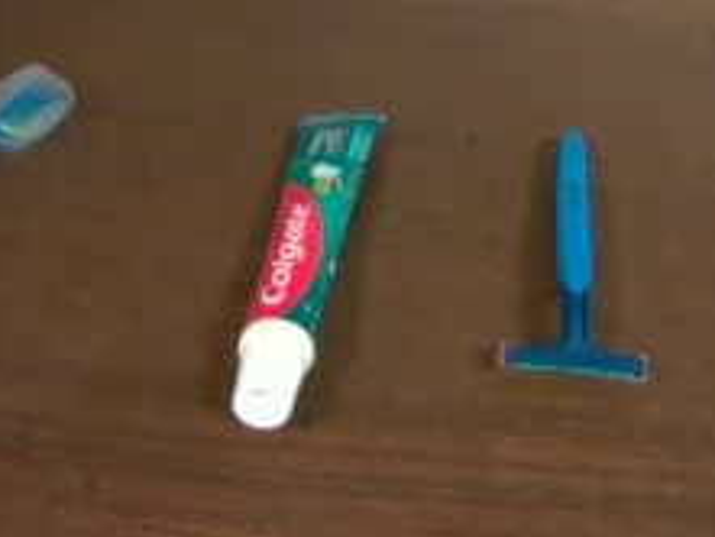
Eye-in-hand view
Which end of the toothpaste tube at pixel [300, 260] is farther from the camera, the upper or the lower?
Upper
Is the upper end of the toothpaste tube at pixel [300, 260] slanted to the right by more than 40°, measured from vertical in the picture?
No
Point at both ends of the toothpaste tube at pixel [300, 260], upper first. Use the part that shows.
[342, 105] and [255, 427]
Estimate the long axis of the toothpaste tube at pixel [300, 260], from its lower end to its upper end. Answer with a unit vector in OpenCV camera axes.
x=0.13, y=-0.66, z=0.74
